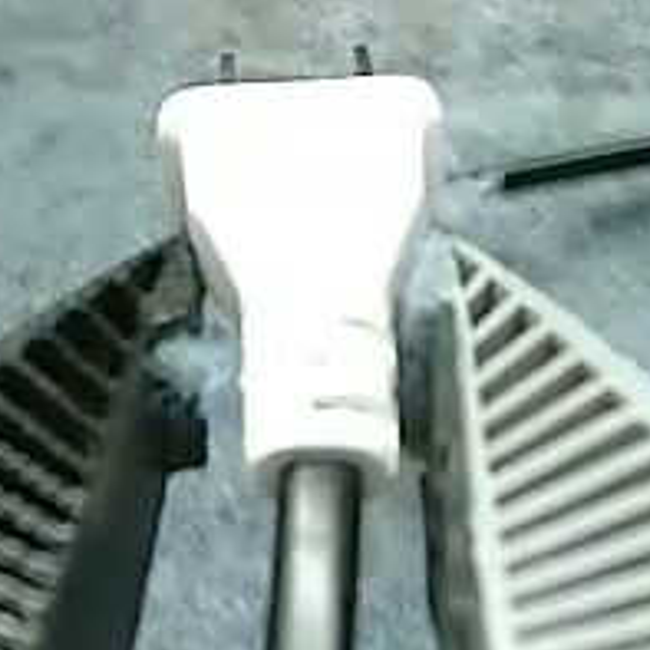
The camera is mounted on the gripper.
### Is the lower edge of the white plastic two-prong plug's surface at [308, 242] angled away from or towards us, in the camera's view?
Towards us.

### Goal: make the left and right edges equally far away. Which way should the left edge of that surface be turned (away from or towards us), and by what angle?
Turn it towards us by 6°.

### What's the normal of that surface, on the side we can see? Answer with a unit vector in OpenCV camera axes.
x=-0.08, y=-0.50, z=-0.86

